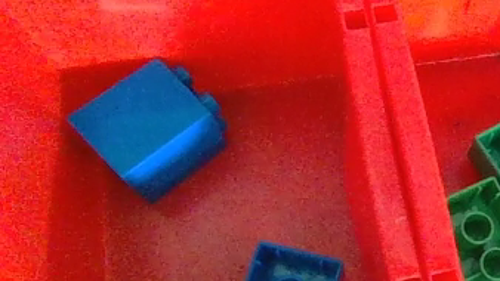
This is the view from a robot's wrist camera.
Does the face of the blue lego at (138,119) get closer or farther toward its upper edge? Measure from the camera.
farther

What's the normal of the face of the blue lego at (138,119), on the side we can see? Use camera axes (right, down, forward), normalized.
(-0.15, -0.38, -0.91)

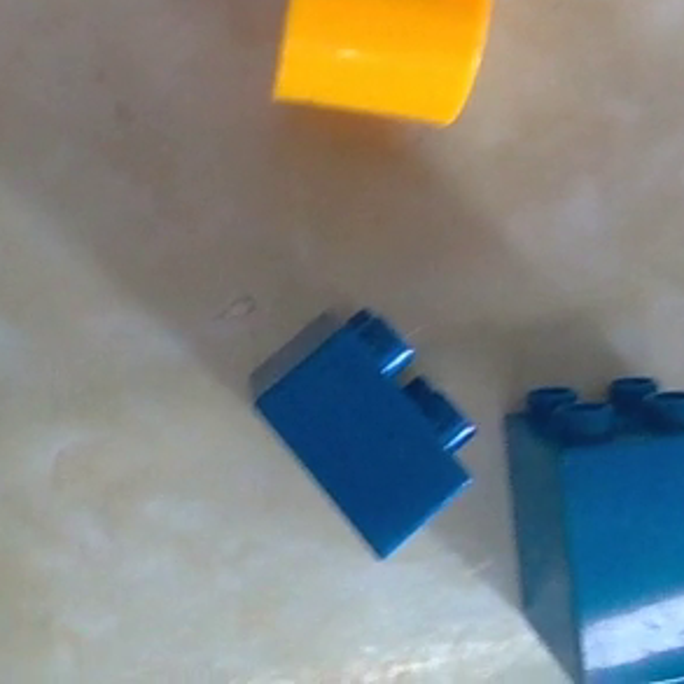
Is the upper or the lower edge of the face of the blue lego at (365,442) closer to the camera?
upper

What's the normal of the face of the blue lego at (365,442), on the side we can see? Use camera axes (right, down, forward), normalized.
(0.01, 0.14, -0.99)

